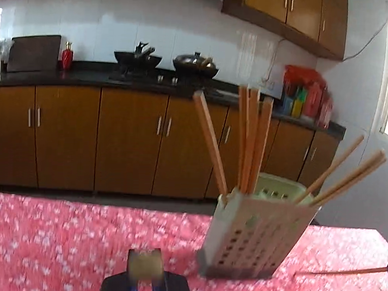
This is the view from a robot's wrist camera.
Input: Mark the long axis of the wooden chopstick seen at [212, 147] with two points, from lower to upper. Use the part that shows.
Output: [226, 204] and [196, 91]
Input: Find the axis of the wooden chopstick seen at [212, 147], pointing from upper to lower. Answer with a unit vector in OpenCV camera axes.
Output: x=0.24, y=0.75, z=0.62
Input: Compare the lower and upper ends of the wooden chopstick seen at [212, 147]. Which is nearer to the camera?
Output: The upper end.
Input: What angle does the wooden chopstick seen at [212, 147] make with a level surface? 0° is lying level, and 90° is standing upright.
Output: 54°.
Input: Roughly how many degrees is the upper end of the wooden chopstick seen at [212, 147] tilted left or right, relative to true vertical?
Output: Left by 25°.
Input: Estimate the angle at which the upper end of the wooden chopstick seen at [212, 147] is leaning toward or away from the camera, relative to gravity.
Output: Toward the camera by 29°.
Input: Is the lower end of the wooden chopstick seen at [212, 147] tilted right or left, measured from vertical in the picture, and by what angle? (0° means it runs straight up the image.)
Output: Right by 14°.
